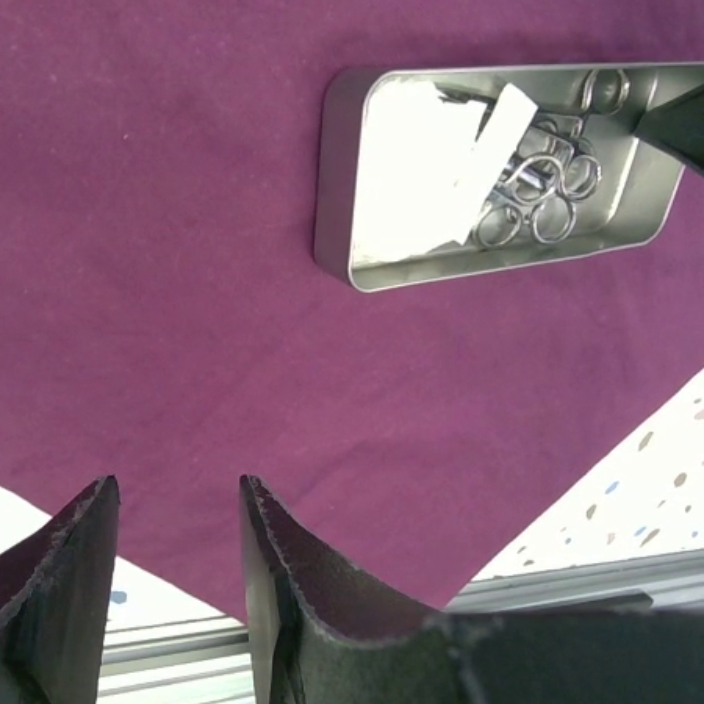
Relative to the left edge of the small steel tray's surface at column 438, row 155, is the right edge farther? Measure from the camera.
Yes
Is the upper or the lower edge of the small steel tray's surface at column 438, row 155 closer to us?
The upper edge
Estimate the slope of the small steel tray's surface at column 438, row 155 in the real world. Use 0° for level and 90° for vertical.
2 degrees
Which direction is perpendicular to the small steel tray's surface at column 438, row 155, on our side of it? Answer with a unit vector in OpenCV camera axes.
[0.56, 0.46, -0.69]
